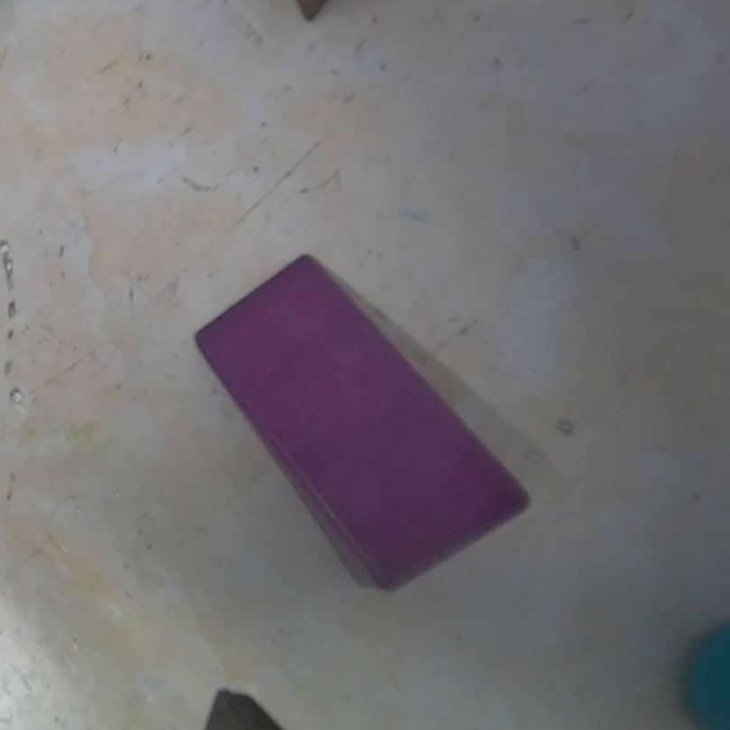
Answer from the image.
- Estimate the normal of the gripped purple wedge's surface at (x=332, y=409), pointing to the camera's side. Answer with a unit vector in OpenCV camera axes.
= [0.19, -0.24, -0.95]
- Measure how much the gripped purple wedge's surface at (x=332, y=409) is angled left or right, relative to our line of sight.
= 9° right
